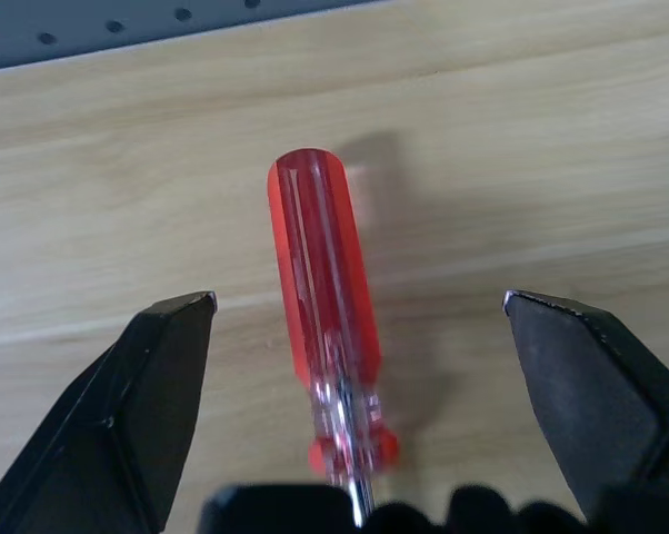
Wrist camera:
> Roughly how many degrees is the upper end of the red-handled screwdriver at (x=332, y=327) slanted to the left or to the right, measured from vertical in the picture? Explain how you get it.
Ends: upper (x=299, y=149); lower (x=369, y=523)
Result: Left by 11°
